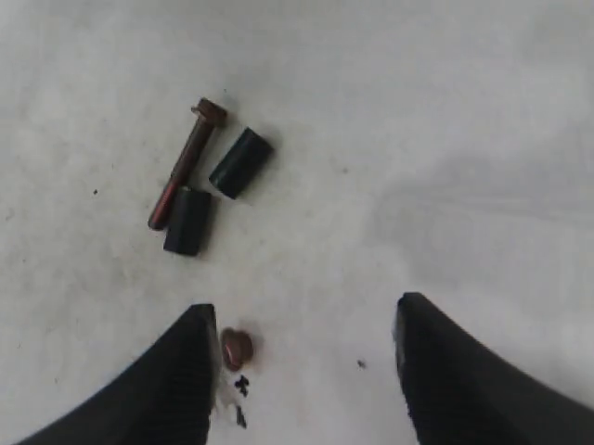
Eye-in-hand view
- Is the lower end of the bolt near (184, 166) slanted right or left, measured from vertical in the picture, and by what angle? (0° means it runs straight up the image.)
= Left by 27°
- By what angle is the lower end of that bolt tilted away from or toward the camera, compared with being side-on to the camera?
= 0°
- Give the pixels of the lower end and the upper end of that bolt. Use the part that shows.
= (151, 229) and (216, 104)
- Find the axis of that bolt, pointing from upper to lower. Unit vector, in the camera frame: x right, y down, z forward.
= [-0.45, 0.89, 0.01]
